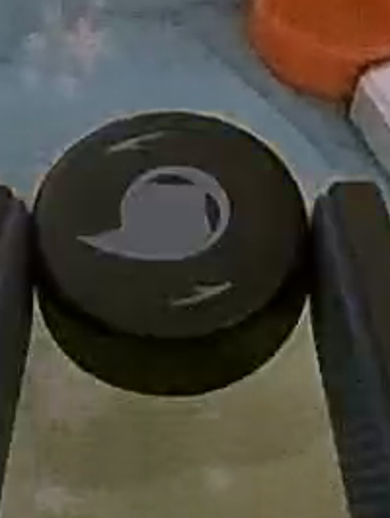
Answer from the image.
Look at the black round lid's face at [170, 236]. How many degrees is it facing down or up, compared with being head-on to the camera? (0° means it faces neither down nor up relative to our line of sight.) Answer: 26° up
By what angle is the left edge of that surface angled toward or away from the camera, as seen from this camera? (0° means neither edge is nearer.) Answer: 2° toward the camera
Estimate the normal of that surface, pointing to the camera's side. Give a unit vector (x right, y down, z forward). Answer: x=0.04, y=-0.43, z=-0.90
